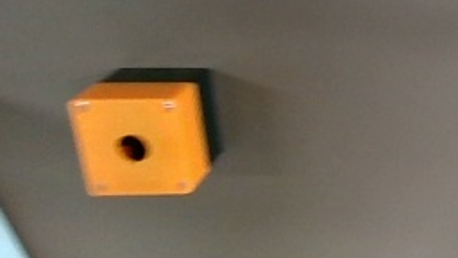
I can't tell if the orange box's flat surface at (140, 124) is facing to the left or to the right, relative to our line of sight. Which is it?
Left.
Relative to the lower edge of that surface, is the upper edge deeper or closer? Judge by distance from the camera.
Closer.
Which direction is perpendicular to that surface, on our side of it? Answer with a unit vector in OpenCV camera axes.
(-0.31, 0.43, -0.85)
